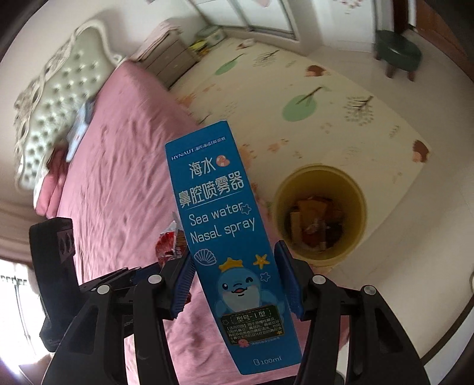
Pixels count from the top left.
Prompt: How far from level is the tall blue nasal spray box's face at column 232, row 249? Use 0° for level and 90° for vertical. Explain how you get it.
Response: Normal (right, down, forward): (-0.09, -0.19, -0.98)
Up: (-0.42, -0.23, -0.88)
Result: 20 deg

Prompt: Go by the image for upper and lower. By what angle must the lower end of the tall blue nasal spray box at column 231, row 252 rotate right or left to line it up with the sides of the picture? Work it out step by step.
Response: Ends: lower column 272, row 372; upper column 196, row 127
Result: turn it left by 17 deg

